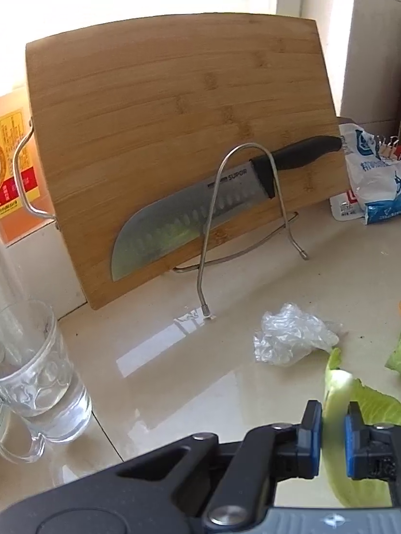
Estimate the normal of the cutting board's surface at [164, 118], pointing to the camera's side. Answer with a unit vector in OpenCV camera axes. [0.46, 0.06, -0.89]
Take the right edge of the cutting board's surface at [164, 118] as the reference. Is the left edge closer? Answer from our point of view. yep
